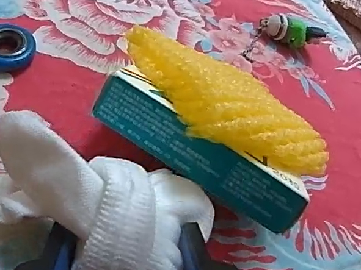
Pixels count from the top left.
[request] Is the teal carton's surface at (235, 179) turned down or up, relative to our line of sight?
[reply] down
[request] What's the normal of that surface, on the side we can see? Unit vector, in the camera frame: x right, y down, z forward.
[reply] x=-0.10, y=0.31, z=-0.94
